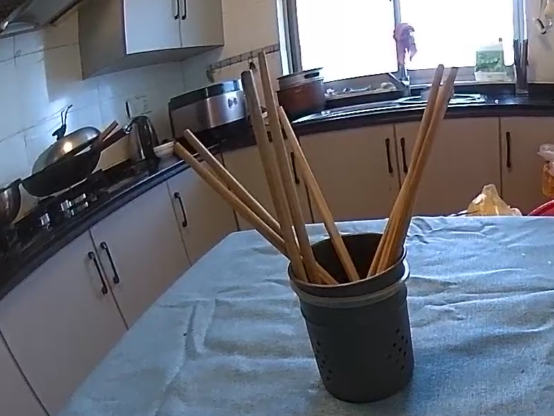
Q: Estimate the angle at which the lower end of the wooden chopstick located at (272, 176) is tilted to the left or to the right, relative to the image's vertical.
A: right by 15 degrees
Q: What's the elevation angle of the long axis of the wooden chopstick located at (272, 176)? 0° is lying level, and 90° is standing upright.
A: 80 degrees
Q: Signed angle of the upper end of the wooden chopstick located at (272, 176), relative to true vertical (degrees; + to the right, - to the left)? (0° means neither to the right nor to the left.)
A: -5
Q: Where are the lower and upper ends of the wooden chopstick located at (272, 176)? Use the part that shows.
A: (304, 282) and (246, 70)
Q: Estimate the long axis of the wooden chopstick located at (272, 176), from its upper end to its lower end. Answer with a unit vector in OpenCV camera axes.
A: x=0.31, y=0.94, z=0.11
